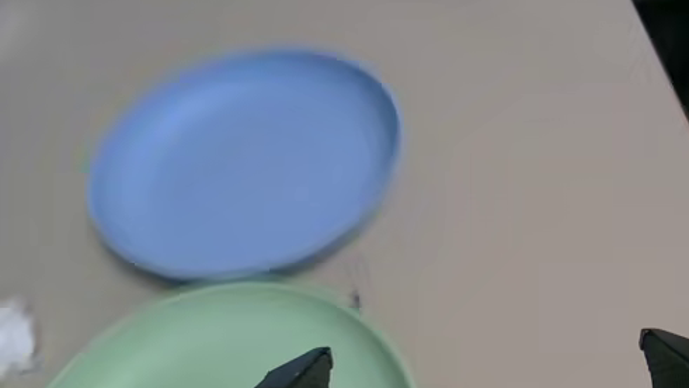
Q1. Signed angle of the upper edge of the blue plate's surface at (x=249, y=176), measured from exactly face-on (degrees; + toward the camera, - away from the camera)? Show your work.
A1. Normal (right, down, forward): (-0.21, -0.63, -0.75)
Result: -43

